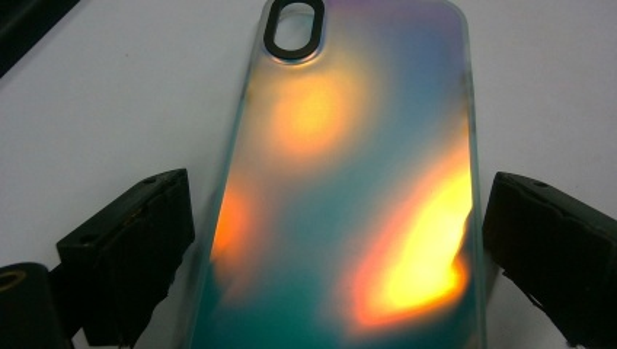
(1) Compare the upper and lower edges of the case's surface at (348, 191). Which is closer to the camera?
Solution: The lower edge
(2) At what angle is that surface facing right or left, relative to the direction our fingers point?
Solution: 0°
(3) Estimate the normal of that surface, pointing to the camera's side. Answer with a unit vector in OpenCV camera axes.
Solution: (-0.01, -0.32, -0.95)
